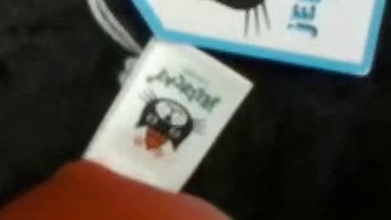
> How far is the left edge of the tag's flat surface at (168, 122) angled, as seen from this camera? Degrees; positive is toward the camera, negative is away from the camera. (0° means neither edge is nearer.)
14
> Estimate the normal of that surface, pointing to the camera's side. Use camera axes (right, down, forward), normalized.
x=0.27, y=0.16, z=-0.95
